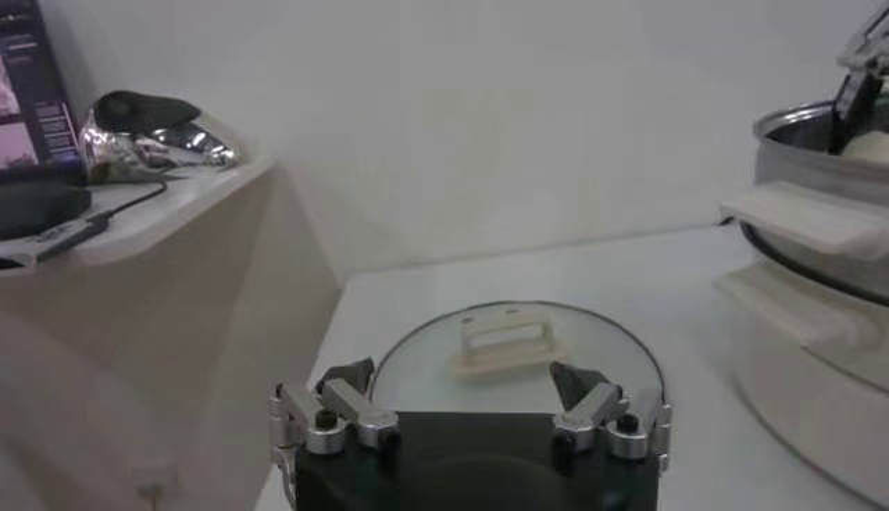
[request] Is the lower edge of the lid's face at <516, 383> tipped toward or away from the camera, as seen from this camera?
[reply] toward the camera
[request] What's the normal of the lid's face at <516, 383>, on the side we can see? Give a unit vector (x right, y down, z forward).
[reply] (-0.14, -0.88, -0.45)
